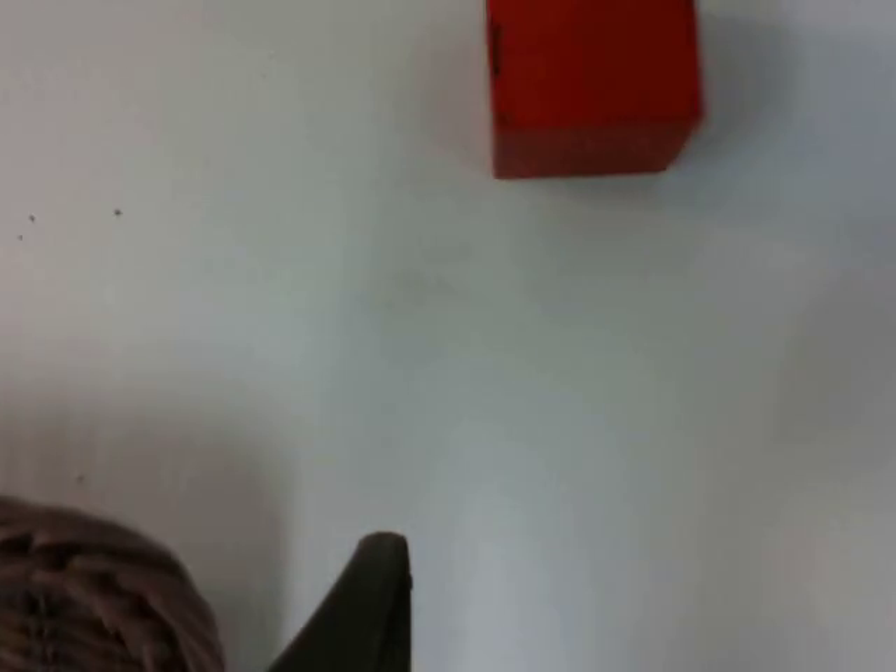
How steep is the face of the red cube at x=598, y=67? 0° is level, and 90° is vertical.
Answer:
3 degrees
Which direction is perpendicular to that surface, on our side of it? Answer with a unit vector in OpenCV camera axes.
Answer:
[-0.07, -0.05, -1.00]
